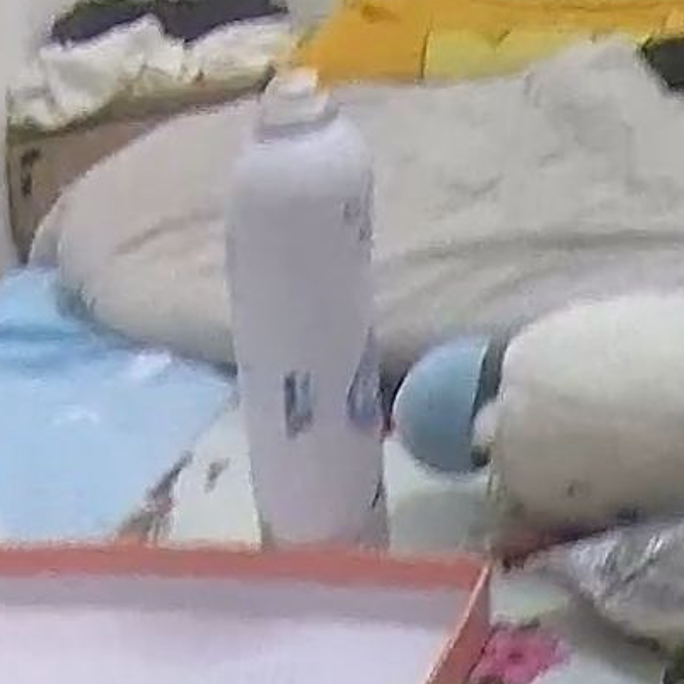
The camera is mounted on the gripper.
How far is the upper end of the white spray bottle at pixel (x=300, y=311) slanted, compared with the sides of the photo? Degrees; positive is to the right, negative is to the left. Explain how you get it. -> Ends: upper (x=295, y=69); lower (x=325, y=555)
Result: -4
